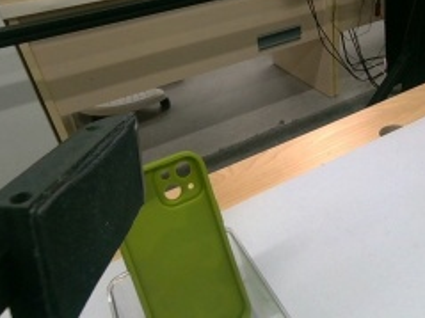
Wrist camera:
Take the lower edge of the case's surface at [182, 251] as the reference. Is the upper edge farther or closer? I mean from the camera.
Closer
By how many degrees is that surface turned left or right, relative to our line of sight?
Right by 11°
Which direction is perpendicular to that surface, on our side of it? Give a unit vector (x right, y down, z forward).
[0.25, 0.10, -0.96]
